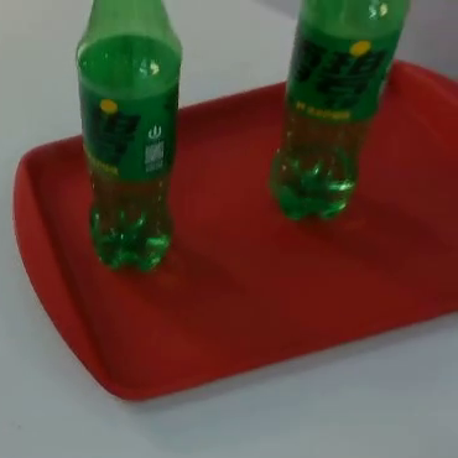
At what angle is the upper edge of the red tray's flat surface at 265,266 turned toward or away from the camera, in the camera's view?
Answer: away from the camera by 40°
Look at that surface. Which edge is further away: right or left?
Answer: the right edge
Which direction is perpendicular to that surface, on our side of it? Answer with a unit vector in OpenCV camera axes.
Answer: x=0.08, y=-0.68, z=-0.73
